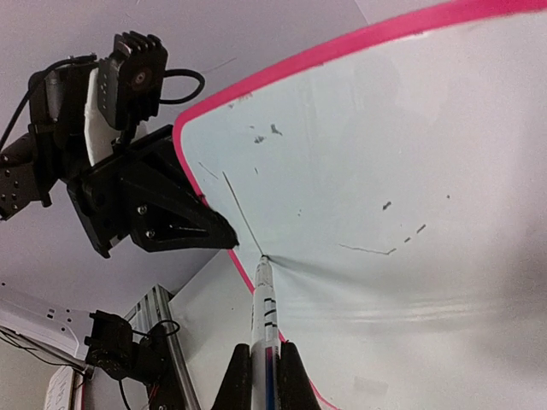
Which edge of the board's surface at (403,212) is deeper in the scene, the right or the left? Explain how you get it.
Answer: Normal (right, down, forward): x=-0.60, y=0.51, z=-0.61
Result: left
